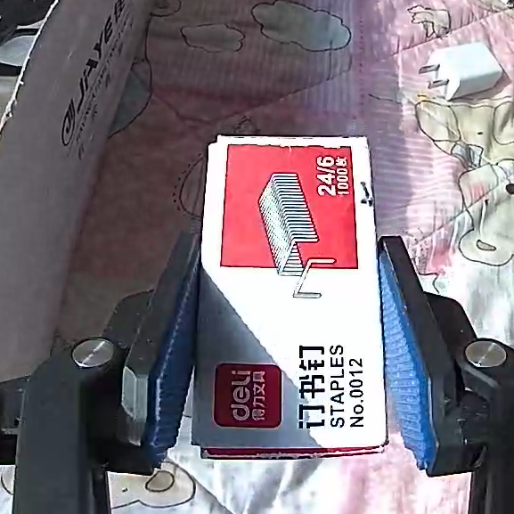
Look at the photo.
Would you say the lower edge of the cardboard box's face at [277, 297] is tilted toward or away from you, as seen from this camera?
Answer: Toward me.
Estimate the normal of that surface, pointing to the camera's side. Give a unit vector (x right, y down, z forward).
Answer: [-0.02, -0.32, -0.95]
